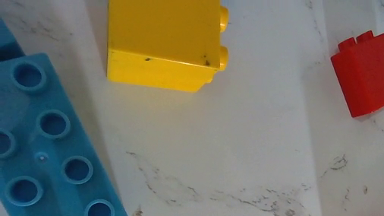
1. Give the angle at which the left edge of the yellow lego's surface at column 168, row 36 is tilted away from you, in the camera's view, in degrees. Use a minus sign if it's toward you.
-14
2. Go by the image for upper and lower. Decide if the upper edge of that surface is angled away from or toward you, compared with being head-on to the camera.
Away.
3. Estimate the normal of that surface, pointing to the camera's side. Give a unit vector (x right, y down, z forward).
(0.27, -0.23, -0.93)
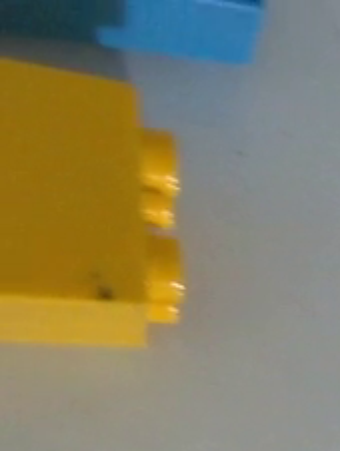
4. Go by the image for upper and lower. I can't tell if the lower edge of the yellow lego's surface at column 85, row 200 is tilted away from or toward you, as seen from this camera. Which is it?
Toward.
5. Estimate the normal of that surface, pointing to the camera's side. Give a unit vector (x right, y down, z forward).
(0.07, -0.31, -0.95)
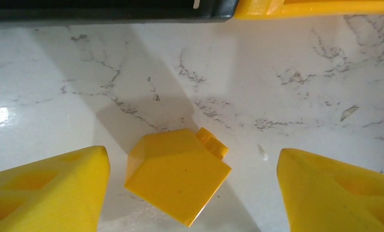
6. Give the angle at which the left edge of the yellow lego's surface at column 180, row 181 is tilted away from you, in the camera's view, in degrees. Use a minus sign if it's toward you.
-10
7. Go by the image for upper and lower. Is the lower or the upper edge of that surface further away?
Lower.
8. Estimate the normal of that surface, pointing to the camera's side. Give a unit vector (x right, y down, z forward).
(0.19, 0.22, -0.96)
